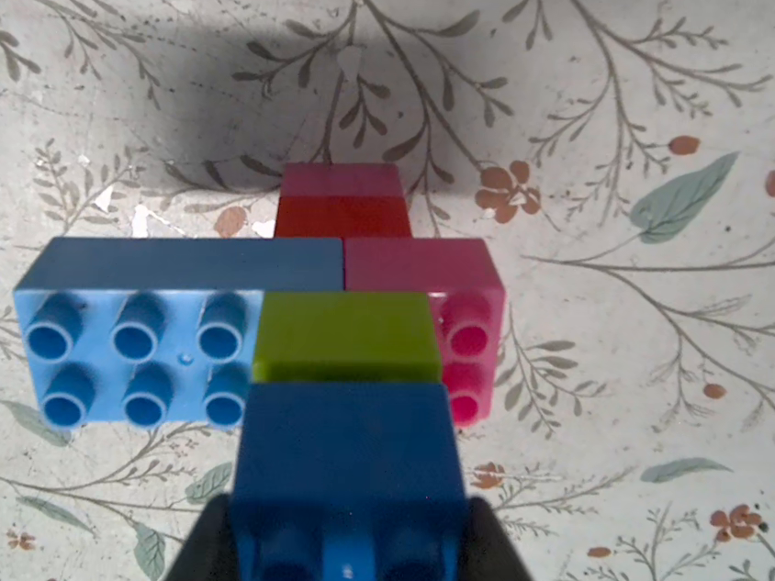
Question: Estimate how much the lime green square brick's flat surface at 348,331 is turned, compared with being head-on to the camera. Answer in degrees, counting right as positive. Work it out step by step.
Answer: Normal (right, down, forward): (0.03, -0.79, -0.61)
Result: 0

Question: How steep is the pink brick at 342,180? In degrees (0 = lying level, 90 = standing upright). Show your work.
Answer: Ends: left 281,179; right 403,181
Axis, right to left (right, down, forward): (-1.00, -0.01, -0.05)
Up: (0.07, 0.56, -0.83)
Result: 2 degrees

